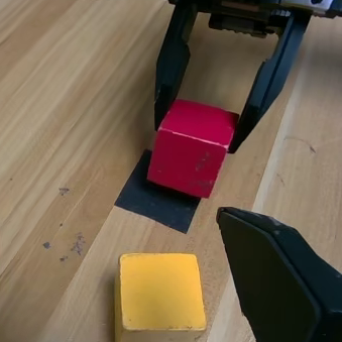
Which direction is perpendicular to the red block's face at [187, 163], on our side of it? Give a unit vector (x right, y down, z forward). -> x=-0.28, y=0.59, z=-0.76
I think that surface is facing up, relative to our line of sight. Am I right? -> nope
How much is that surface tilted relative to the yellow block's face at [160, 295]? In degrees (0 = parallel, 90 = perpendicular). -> 81 deg
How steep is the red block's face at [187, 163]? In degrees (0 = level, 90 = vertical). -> 80 deg
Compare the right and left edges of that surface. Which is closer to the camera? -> the right edge
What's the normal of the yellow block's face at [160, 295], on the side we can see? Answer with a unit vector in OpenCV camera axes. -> x=0.19, y=-0.62, z=-0.76
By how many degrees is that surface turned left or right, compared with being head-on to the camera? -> 12 deg right
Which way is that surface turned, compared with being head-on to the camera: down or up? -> up
